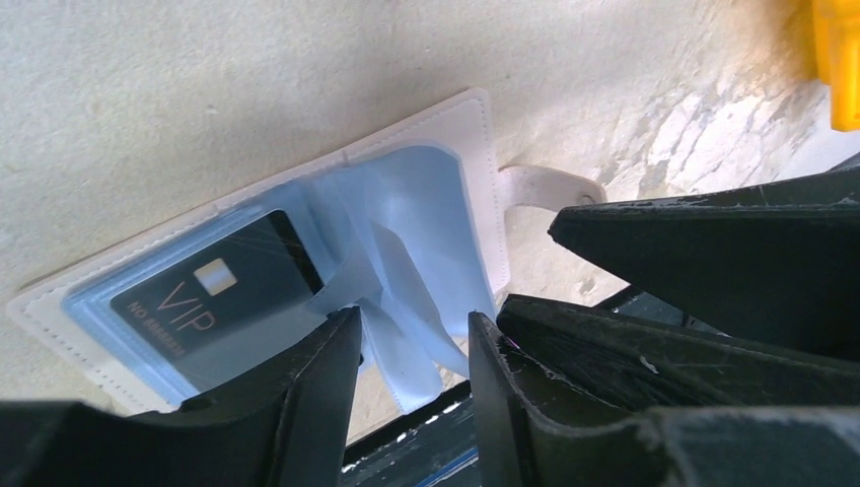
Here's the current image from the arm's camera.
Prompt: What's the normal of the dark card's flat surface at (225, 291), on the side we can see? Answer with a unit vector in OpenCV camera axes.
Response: (0.50, 0.47, -0.73)

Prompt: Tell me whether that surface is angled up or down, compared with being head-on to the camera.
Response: Down.

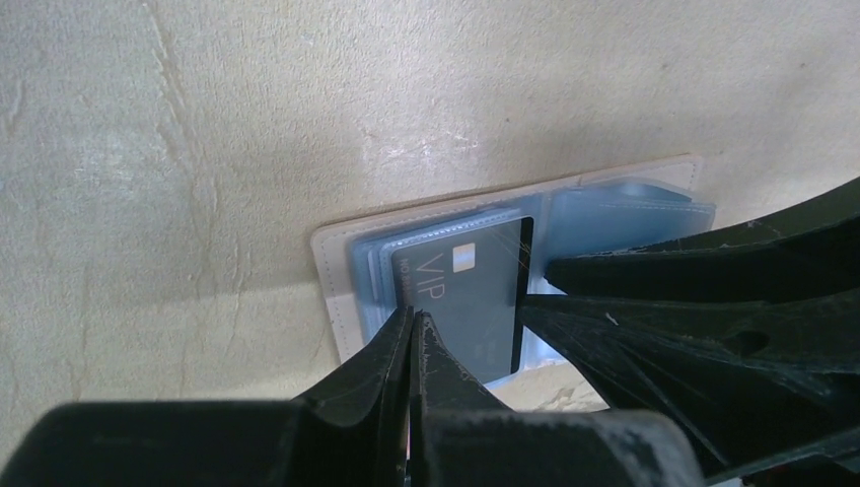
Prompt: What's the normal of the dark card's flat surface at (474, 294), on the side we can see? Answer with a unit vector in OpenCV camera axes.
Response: (0.34, 0.45, -0.82)

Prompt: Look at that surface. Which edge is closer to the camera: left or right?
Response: Left.

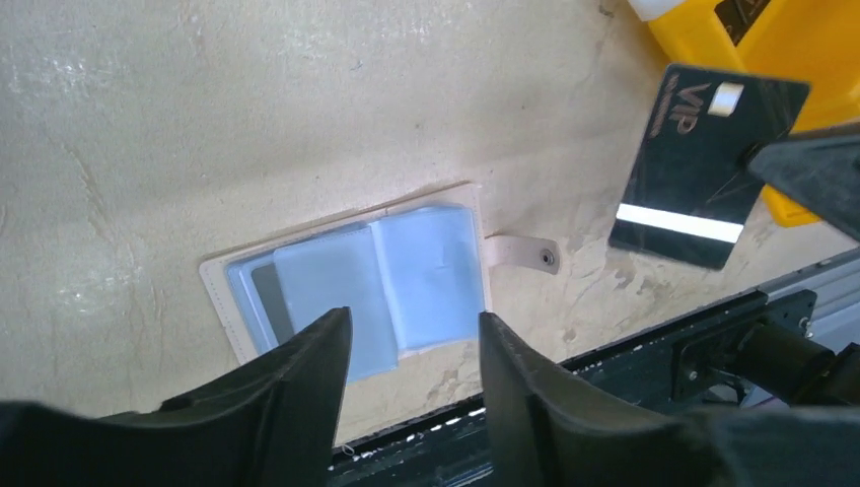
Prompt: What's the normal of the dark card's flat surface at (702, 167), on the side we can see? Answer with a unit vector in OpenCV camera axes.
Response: (-0.29, 0.40, -0.87)

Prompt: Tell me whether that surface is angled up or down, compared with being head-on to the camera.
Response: Down.

